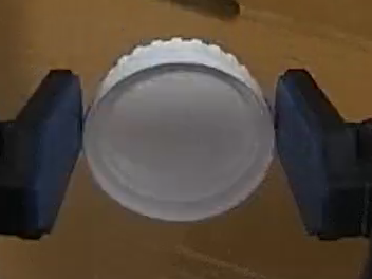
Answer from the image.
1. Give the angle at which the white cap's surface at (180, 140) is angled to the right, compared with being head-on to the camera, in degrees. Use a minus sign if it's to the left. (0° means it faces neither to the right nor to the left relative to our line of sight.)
-2
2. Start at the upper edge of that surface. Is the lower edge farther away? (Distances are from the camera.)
Yes
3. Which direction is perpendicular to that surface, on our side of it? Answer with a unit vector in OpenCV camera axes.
x=-0.03, y=0.29, z=-0.96
